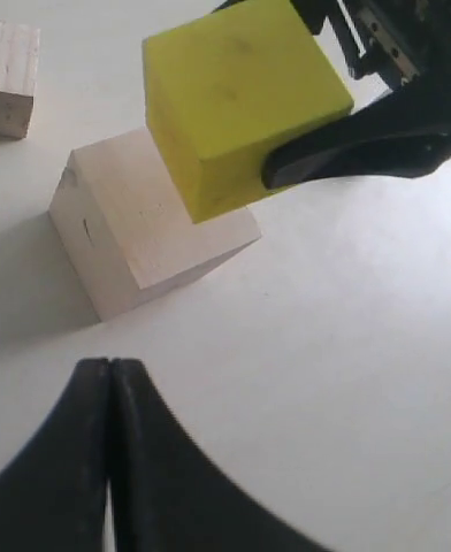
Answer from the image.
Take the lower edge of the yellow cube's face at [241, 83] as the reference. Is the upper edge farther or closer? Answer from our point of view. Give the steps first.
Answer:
Normal (right, down, forward): x=0.05, y=-0.23, z=-0.97
Result: farther
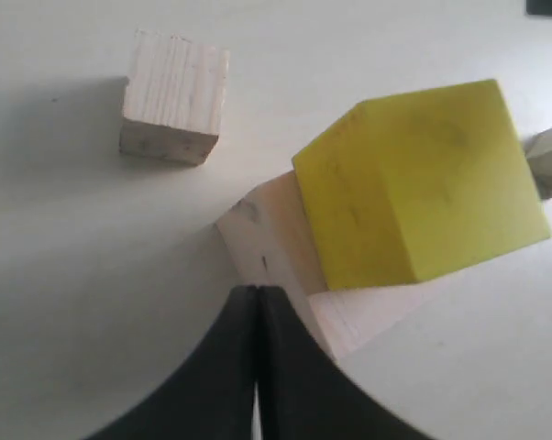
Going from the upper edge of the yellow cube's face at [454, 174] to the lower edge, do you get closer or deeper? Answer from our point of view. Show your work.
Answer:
Normal (right, down, forward): x=0.34, y=-0.18, z=-0.92
Result: closer
